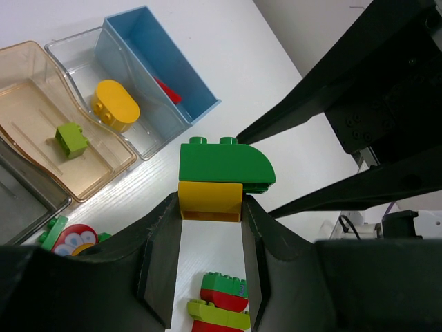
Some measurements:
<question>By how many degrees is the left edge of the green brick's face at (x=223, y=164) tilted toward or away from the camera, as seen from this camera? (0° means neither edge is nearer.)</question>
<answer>Away by 3 degrees</answer>
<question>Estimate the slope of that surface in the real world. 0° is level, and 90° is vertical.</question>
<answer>40 degrees</answer>
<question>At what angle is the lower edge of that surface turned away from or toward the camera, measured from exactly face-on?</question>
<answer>Toward by 12 degrees</answer>
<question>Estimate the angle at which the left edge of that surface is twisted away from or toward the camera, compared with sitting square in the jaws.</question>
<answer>Away by 3 degrees</answer>
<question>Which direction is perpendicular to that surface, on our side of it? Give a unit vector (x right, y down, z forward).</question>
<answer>(-0.06, -0.19, -0.98)</answer>
